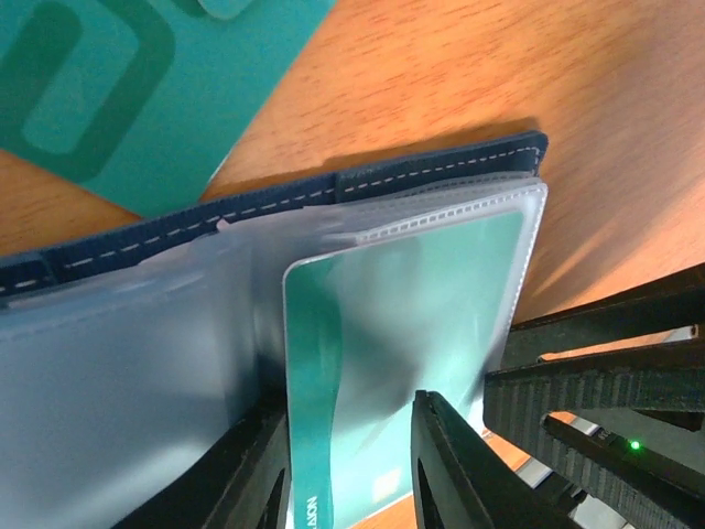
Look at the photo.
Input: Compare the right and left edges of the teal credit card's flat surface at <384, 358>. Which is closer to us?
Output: the left edge
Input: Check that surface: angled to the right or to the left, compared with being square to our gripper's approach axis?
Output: to the right
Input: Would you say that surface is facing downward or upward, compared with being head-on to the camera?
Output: downward
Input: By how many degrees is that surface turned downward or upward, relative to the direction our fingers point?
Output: 5 deg downward
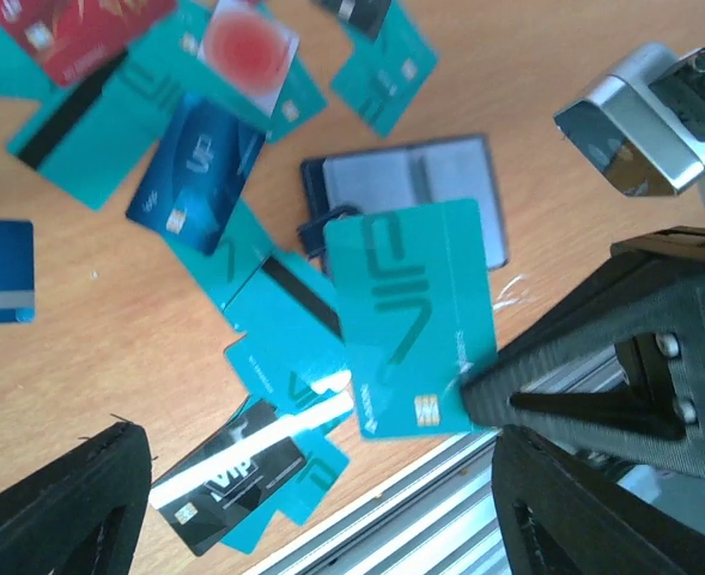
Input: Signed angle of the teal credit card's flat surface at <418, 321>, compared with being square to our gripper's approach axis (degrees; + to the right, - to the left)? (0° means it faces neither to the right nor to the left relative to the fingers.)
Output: -1
